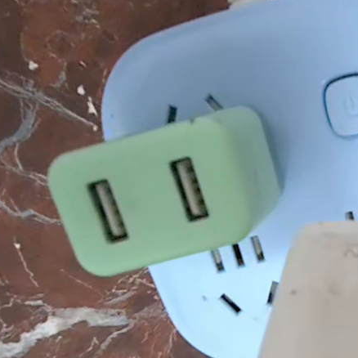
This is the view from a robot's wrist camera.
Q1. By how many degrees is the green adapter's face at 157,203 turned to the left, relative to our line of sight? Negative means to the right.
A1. 20

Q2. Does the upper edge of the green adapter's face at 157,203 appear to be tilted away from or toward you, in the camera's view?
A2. Toward

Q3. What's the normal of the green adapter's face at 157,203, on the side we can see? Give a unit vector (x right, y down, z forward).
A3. (-0.30, 0.17, -0.94)

